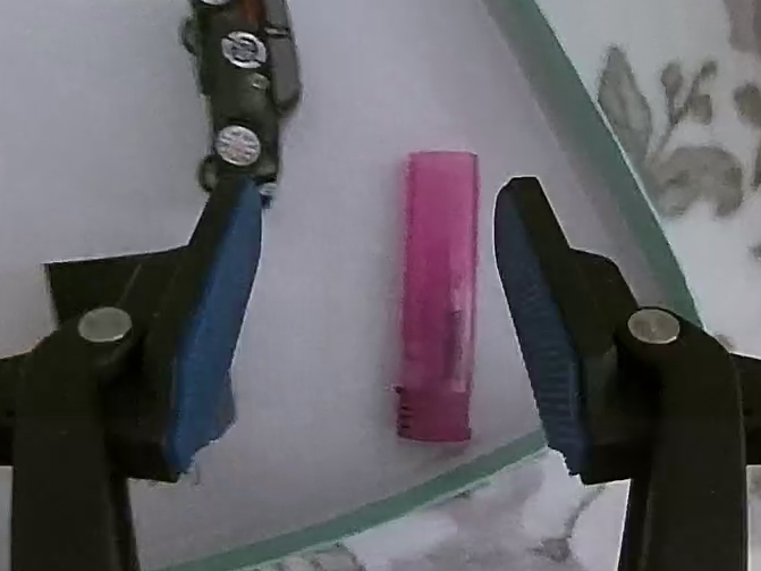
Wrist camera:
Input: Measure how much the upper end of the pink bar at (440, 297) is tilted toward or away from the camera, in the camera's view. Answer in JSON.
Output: {"direction": "none", "degrees": 0}
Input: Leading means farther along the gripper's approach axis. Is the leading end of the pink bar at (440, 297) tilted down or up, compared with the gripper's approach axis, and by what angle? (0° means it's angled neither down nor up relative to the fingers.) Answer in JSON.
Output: {"direction": "up", "degrees": 52}
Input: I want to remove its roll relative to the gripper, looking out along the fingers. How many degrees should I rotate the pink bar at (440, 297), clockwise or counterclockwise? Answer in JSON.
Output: {"turn": "counterclockwise", "degrees": 4}
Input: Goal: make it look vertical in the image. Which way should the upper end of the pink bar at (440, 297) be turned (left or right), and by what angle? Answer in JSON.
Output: {"turn": "left", "degrees": 3}
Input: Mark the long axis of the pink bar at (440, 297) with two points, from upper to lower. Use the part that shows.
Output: (445, 151) and (432, 442)
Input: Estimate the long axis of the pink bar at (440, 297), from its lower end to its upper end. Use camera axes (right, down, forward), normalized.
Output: x=0.05, y=-1.00, z=0.01
